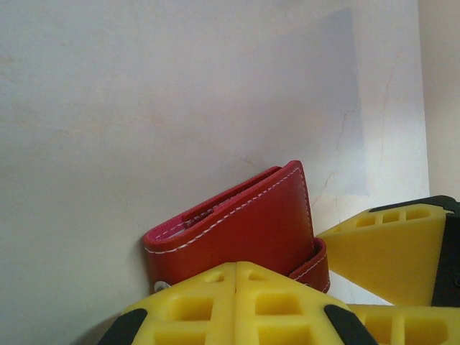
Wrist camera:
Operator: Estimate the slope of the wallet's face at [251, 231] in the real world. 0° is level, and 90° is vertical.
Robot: 5 degrees
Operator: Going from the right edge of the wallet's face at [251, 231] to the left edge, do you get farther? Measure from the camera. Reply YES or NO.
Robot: NO
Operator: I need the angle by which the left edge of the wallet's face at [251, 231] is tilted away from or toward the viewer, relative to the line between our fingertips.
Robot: 44 degrees toward the viewer
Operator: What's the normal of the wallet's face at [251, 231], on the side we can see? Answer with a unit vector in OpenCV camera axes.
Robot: x=0.69, y=0.00, z=-0.73
